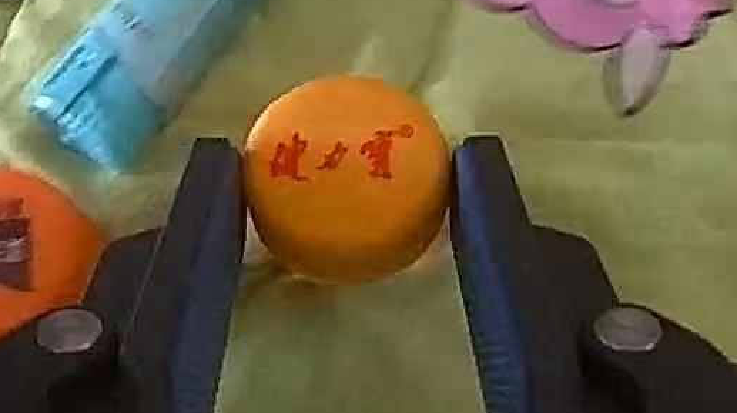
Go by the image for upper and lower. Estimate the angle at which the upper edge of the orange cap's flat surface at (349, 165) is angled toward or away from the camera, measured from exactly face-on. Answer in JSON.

{"direction": "away", "degrees": 21}

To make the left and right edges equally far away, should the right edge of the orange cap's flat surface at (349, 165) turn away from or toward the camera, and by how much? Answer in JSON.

{"turn": "away", "degrees": 4}

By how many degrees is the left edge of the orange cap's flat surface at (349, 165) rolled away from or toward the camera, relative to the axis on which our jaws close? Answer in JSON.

{"direction": "away", "degrees": 4}

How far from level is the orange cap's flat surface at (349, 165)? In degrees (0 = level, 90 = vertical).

4 degrees

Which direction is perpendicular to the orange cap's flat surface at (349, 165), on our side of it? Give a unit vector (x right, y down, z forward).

x=-0.05, y=-0.32, z=-0.95

